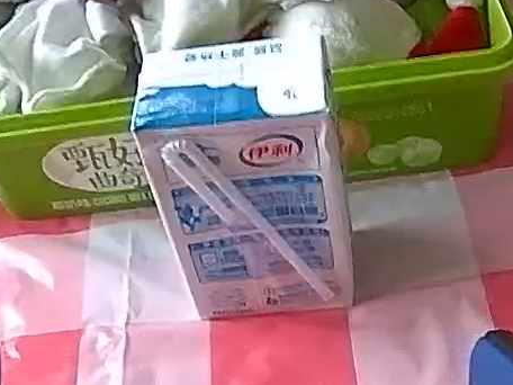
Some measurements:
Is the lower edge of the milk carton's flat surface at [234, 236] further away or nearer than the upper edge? further away
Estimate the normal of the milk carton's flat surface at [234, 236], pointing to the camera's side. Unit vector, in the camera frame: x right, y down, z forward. [0.00, 0.72, -0.69]
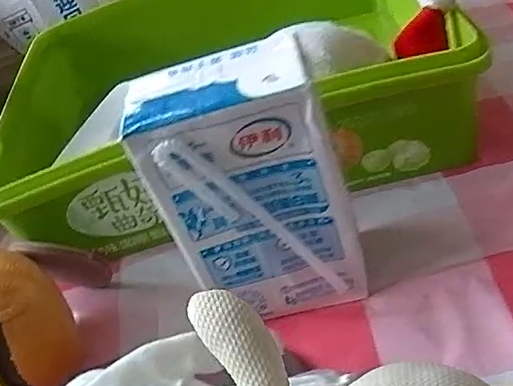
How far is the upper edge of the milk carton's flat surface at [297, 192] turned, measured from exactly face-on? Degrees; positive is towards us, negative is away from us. 38
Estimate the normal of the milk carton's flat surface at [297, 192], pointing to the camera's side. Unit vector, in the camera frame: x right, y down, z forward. [0.08, 0.62, -0.78]
